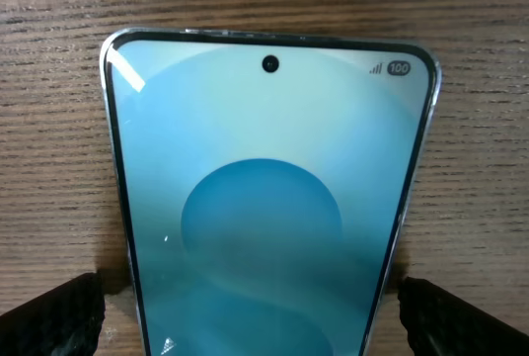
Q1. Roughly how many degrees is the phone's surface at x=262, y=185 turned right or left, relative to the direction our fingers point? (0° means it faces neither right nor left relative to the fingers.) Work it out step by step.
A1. Normal (right, down, forward): [0.04, 0.38, -0.93]
Fingers: [-0.01, -0.44, 0.90]
Result: 1° right

